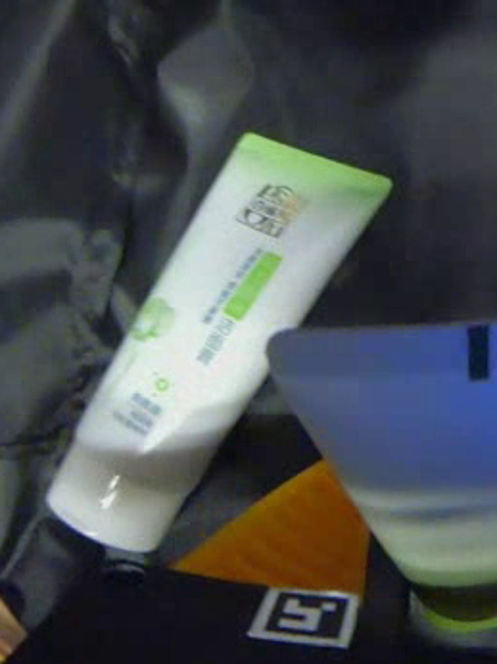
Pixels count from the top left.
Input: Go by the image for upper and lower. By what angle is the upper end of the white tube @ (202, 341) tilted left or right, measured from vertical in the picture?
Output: Right by 29 degrees.
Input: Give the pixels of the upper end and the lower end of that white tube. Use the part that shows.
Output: (322, 144) and (100, 542)
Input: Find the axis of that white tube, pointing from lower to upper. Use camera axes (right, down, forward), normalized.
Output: (0.45, -0.89, 0.03)
